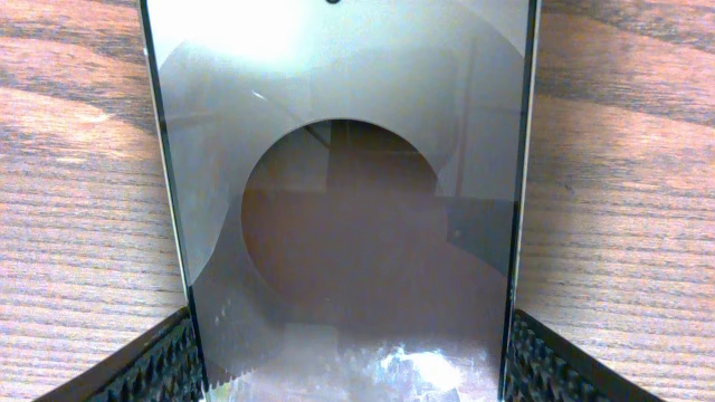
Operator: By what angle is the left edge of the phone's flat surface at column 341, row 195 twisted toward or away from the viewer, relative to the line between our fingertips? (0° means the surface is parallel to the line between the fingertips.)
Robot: 0°
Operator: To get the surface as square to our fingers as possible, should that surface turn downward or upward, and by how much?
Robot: Turn it 11° down
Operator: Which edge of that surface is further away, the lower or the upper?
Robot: Lower
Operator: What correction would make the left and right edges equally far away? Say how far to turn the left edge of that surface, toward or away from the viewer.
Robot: Turn it 3° toward the viewer
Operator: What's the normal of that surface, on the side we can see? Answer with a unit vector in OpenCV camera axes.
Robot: x=0.00, y=0.25, z=-0.97
